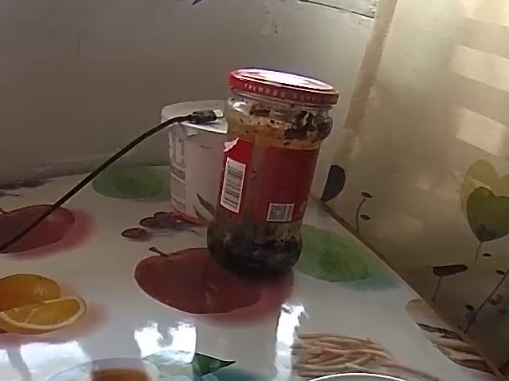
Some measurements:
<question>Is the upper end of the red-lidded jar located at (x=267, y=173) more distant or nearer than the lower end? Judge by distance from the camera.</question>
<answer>nearer</answer>
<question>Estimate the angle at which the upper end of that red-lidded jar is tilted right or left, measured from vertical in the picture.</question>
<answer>right by 10 deg</answer>
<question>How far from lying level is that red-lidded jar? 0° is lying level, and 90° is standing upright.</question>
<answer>88 deg</answer>
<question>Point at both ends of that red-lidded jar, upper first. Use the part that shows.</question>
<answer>(x=285, y=72) and (x=250, y=276)</answer>
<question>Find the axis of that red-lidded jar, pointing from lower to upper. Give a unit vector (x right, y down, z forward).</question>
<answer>[0.14, -0.93, -0.34]</answer>
